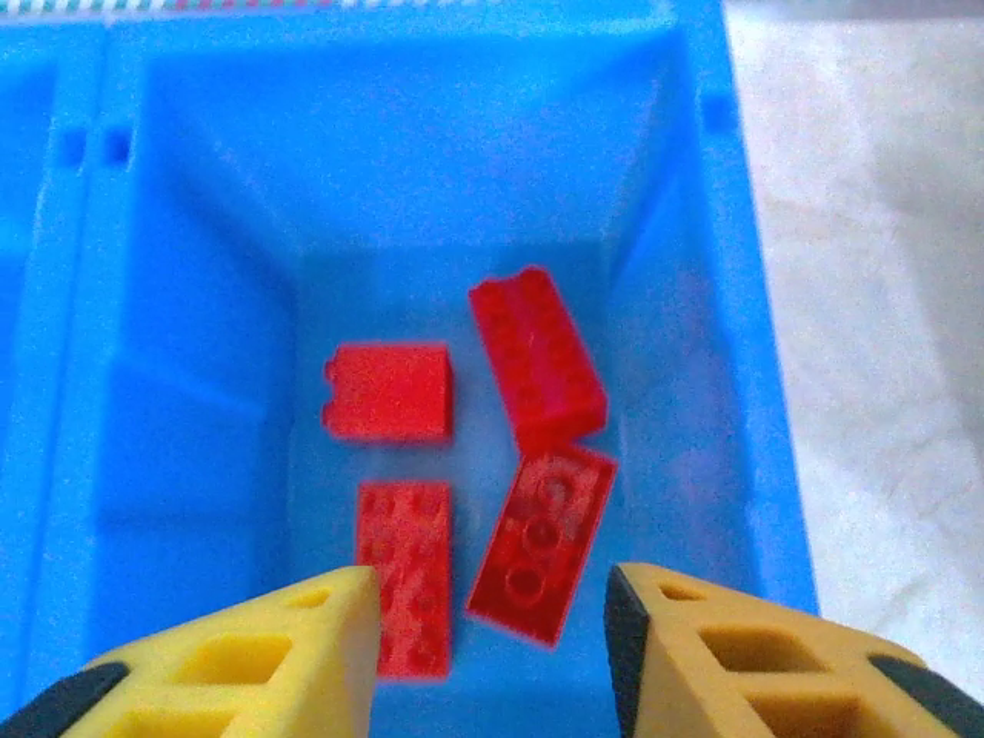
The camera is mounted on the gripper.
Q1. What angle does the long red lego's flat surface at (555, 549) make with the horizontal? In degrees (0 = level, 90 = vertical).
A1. 3°

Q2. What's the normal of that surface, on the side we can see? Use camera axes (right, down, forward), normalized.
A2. x=-0.06, y=-0.23, z=-0.97

